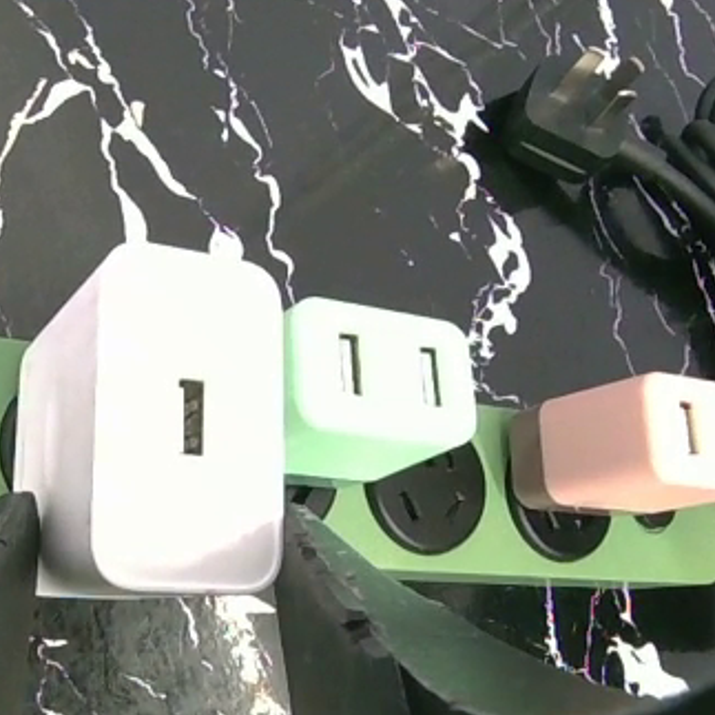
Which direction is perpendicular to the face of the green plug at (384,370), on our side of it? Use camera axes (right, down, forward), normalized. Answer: (0.55, -0.27, -0.79)
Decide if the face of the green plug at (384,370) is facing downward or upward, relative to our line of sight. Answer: up
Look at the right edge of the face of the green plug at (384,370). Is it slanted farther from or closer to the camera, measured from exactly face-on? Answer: farther
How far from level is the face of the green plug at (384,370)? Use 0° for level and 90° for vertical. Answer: 1 degree
